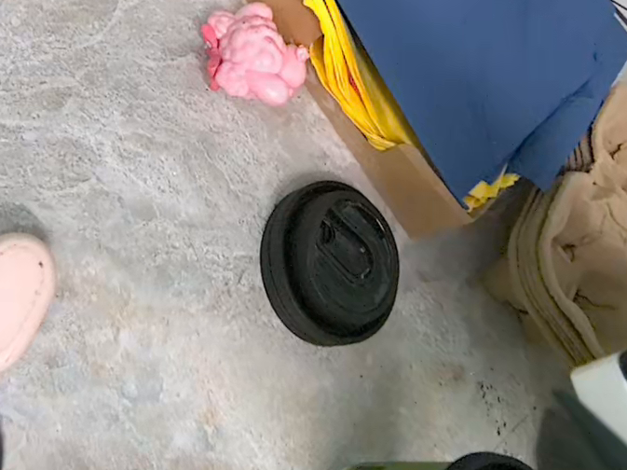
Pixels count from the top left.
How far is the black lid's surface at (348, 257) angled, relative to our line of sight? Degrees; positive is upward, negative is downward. 14
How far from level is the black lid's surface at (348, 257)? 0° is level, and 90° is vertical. 6 degrees
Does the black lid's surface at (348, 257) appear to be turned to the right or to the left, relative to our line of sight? right
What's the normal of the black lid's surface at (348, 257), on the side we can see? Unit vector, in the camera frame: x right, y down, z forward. (0.60, -0.21, -0.77)
